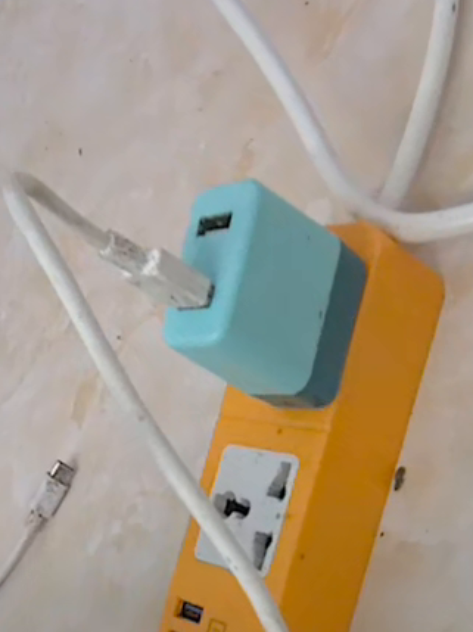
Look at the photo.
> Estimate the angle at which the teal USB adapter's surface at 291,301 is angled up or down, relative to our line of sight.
4 deg up.
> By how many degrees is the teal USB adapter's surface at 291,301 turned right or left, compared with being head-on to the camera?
43 deg right.
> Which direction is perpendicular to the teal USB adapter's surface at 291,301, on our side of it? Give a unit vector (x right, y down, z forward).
[0.64, -0.05, -0.76]
